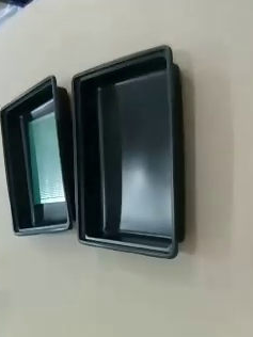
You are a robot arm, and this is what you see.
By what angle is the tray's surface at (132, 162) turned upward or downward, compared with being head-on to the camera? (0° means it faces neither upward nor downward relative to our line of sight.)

3 deg upward

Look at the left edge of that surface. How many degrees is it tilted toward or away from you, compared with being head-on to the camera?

43 deg away from me

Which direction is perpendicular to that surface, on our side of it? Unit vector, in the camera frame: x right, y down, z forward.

[-0.69, -0.02, -0.72]

